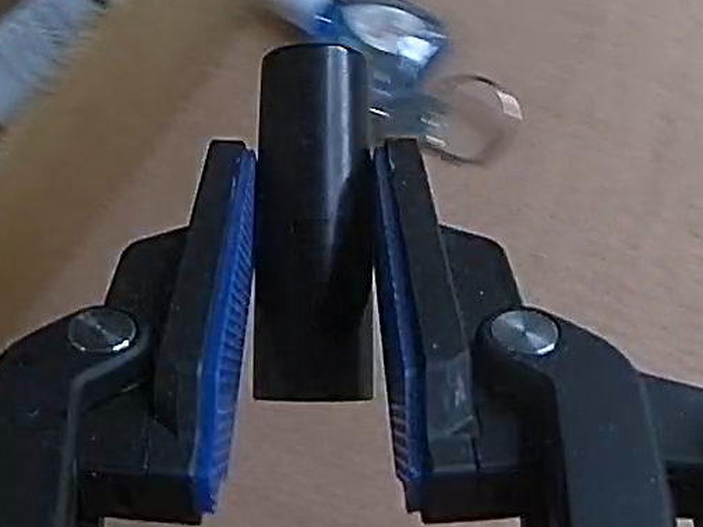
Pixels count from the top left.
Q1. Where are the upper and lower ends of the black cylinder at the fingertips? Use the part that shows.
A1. (311, 45) and (319, 401)

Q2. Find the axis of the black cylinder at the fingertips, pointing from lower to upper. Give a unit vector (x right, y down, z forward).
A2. (-0.03, -1.00, 0.01)

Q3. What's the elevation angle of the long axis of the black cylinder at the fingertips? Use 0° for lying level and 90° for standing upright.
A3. 18 degrees.

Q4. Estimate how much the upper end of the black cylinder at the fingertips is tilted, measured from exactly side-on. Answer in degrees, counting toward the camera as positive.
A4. -3

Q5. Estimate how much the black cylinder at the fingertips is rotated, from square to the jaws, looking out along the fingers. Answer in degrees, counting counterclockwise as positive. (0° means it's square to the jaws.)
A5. 2

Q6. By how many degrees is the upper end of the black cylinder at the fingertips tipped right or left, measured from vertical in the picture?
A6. Left by 1 degree.

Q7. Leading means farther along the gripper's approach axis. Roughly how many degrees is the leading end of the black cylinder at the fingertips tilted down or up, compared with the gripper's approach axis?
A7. Up by 53 degrees.

